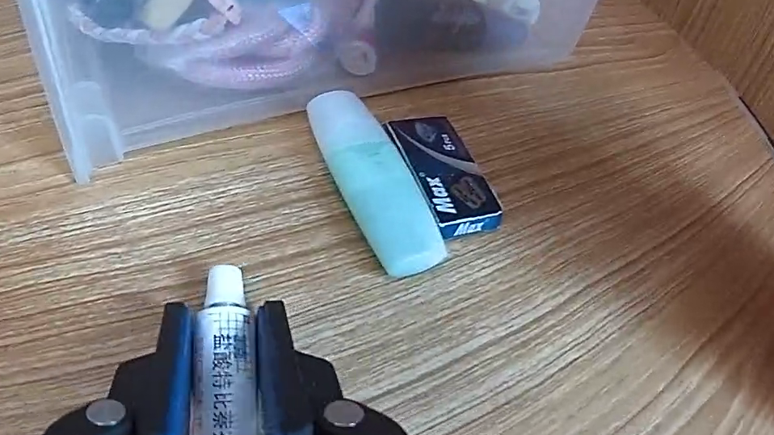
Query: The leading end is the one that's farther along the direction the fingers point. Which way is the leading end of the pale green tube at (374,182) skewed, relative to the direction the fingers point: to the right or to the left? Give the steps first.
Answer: Ends: upper (322,92); lower (422,273)
Axis, lower to upper (right, down, forward): [-0.43, -0.79, 0.44]
Fingers: [-0.31, -0.31, 0.90]
Result: left
